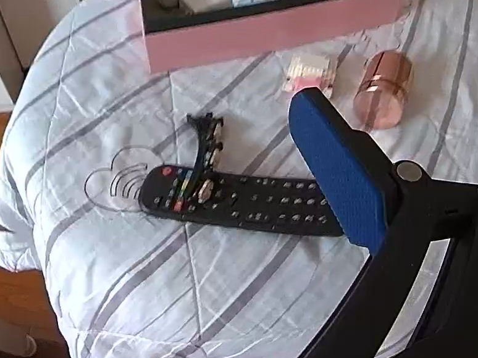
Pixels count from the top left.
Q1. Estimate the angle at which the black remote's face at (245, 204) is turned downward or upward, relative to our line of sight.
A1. 28 degrees upward.

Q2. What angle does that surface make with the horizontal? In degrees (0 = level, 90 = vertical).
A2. 3 degrees.

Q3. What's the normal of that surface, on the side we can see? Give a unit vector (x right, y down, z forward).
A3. [0.00, -0.53, -0.85]

